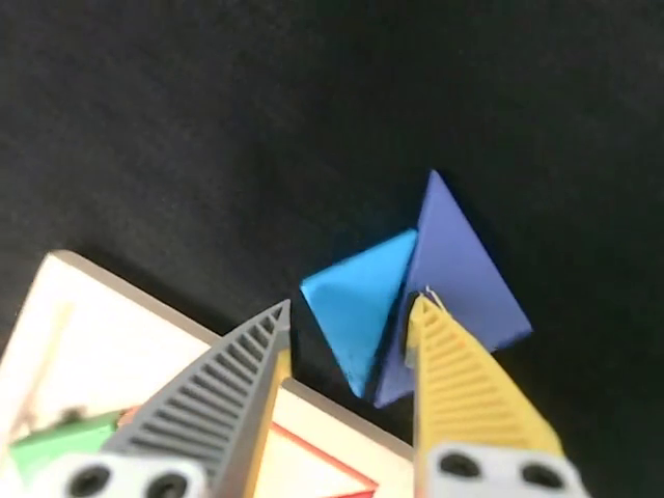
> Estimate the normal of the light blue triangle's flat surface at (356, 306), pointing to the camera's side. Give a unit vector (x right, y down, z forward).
(0.00, 0.12, -0.99)
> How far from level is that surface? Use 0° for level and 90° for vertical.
4°
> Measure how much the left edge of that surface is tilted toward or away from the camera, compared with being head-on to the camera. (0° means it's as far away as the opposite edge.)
toward by 3°
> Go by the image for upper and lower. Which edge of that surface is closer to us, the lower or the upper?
upper
